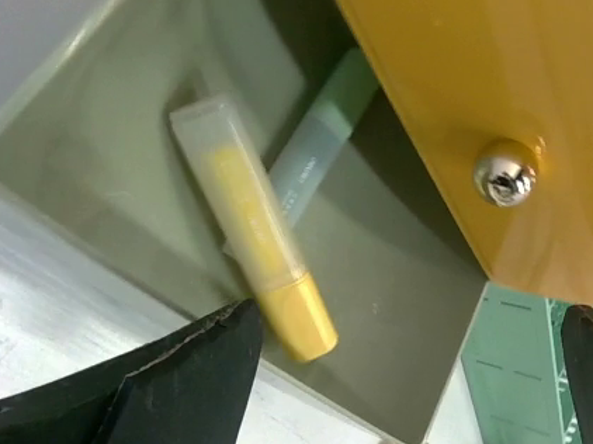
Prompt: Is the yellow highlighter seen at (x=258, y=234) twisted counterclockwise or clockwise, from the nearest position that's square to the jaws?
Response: CCW.

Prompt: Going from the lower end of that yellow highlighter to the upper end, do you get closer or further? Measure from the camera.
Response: Closer.

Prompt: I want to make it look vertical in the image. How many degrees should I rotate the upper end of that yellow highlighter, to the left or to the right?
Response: Turn it 25 degrees right.

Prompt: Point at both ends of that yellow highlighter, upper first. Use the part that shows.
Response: (x=196, y=102) and (x=317, y=357)

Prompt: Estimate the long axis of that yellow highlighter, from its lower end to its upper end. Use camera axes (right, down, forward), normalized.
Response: [-0.38, -0.89, -0.25]

